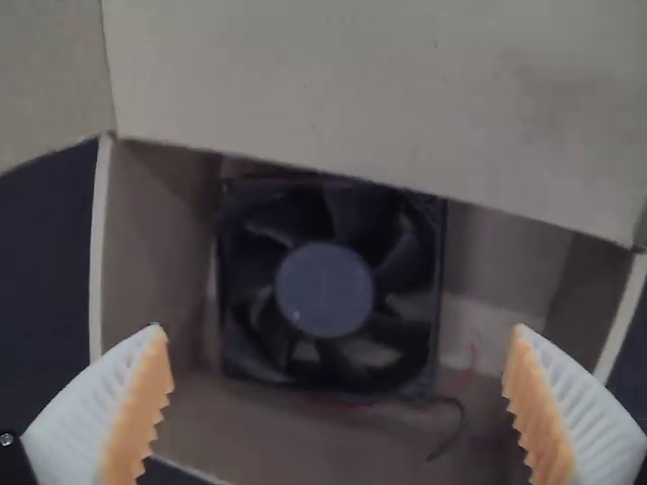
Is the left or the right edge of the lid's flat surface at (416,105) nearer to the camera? The right edge.
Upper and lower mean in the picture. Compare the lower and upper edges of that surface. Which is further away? The lower edge.
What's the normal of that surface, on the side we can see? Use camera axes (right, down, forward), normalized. (-0.32, 0.53, -0.78)
